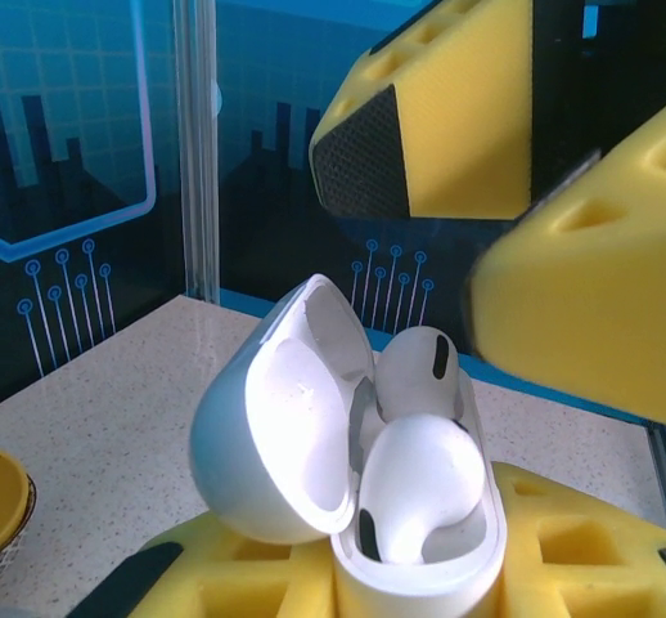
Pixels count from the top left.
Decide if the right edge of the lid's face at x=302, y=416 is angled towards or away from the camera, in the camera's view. away
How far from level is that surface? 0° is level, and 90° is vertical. 50 degrees
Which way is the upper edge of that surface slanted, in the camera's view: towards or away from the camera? away
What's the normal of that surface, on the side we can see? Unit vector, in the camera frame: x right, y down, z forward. [0.81, -0.50, -0.29]
